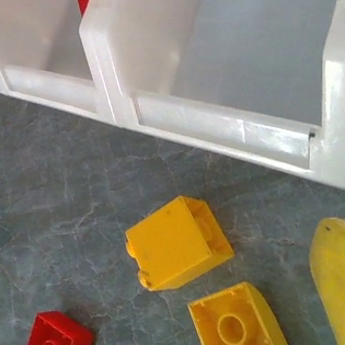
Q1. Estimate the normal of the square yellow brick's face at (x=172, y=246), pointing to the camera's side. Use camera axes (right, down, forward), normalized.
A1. [-0.44, -0.14, -0.89]

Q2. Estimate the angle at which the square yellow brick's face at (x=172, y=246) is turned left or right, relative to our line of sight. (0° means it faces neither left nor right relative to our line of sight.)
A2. Left by 26 degrees.

